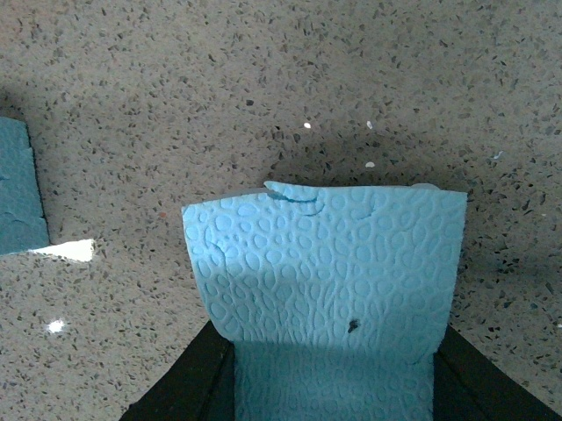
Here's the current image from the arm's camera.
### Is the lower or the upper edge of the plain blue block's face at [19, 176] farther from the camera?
Upper

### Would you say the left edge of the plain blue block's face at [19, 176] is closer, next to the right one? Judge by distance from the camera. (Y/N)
Y

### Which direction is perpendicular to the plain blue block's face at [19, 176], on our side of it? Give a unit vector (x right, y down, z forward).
(0.94, -0.12, -0.33)

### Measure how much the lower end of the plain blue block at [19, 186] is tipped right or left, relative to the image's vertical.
Right by 5 degrees

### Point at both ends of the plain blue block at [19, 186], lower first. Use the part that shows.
[24, 251] and [14, 118]

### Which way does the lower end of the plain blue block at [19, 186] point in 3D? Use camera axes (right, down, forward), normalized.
(0.09, 1.00, -0.03)

